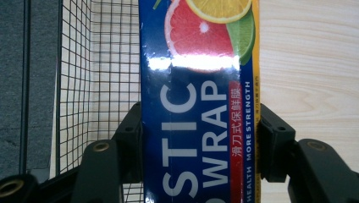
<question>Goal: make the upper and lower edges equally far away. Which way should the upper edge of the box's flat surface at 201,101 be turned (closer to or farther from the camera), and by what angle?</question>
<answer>0°</answer>
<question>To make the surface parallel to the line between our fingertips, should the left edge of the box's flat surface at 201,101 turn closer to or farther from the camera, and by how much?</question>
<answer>Turn it 2° closer to the camera</answer>
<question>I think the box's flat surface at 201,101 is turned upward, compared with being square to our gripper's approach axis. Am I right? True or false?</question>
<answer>True</answer>
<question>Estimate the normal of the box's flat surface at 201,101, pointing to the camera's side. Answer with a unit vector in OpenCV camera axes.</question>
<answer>[-0.03, 0.00, -1.00]</answer>
